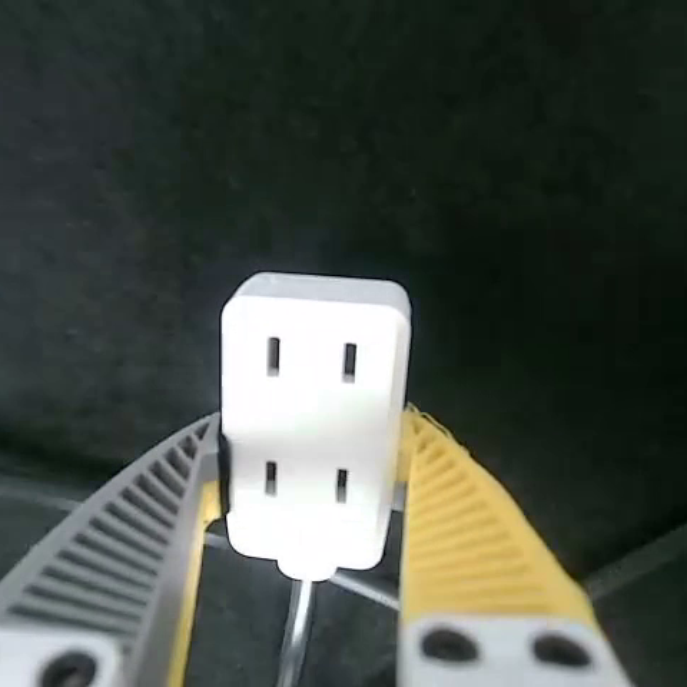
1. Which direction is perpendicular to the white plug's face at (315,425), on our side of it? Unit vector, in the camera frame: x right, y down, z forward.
(-0.09, 0.31, -0.95)
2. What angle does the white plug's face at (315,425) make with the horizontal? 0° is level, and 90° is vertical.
6°
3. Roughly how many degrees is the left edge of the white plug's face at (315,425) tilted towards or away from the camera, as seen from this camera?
away by 8°
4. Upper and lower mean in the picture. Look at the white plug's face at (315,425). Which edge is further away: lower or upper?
lower
